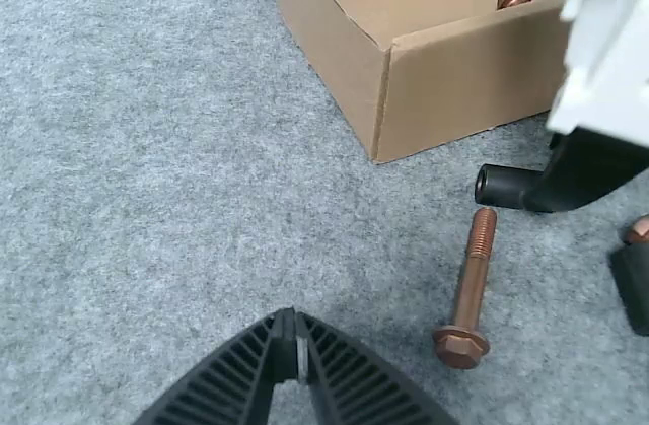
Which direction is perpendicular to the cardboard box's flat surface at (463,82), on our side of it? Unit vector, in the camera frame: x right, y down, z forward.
x=0.34, y=0.78, z=-0.52
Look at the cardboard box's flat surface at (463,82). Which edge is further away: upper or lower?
the lower edge
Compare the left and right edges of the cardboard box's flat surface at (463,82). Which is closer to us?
the left edge
